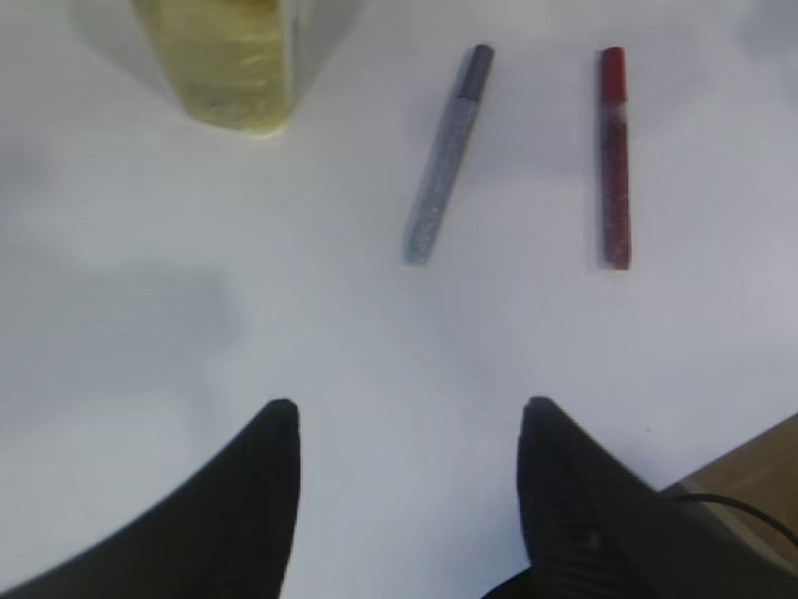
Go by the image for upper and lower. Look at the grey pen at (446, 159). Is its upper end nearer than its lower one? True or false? False.
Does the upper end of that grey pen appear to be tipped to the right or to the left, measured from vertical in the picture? To the right.
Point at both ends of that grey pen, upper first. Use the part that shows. (485, 45) and (411, 265)
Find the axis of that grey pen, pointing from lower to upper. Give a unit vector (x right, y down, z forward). x=0.32, y=-0.94, z=0.12
